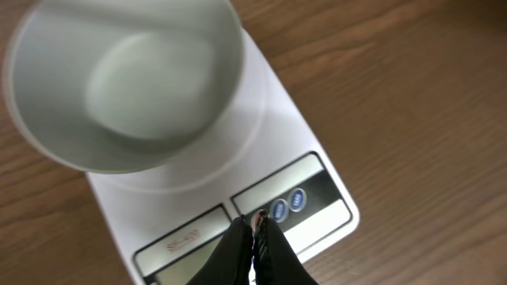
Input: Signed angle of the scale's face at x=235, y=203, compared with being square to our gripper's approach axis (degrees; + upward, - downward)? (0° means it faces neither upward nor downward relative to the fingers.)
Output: 35
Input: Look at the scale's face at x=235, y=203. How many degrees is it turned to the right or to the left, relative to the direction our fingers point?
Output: 3 degrees right.
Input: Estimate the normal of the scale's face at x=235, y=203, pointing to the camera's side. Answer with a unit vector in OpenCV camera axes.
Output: (0.04, -0.15, -0.99)
